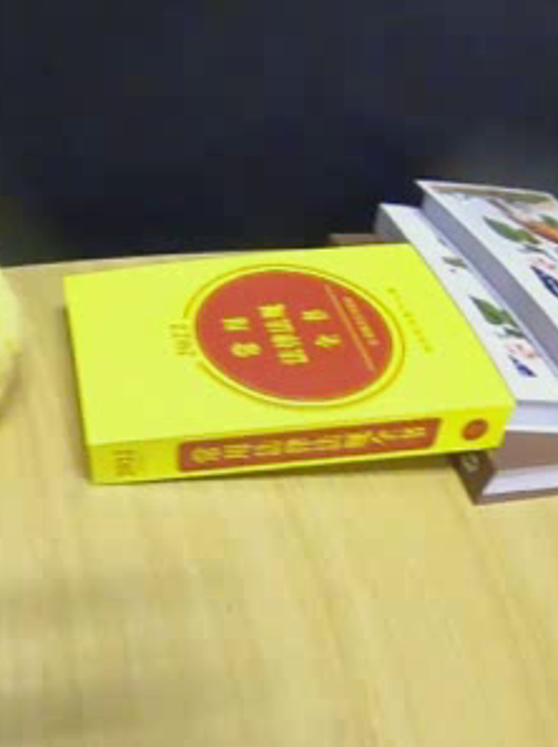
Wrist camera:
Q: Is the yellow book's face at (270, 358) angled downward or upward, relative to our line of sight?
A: Up.
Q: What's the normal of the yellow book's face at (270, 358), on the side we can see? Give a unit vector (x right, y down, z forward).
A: (0.06, -0.73, -0.68)
